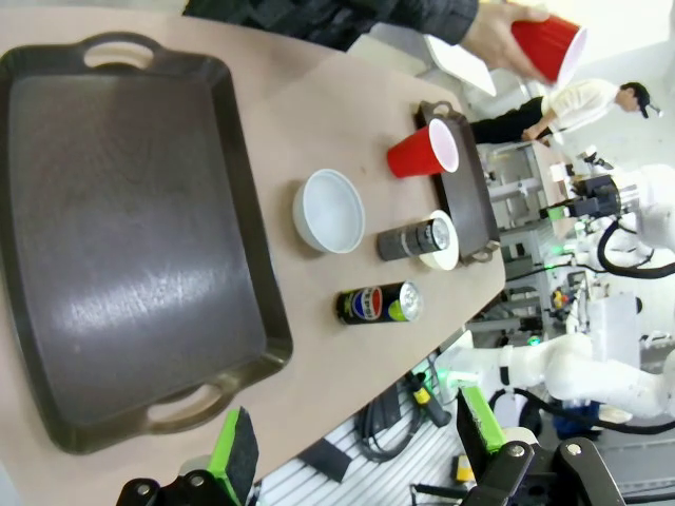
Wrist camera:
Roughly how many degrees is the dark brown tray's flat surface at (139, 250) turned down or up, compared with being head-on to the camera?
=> Up by 11 deg.
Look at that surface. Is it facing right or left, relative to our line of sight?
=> Right.
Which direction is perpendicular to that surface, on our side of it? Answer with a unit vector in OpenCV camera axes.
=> x=0.72, y=-0.17, z=-0.67
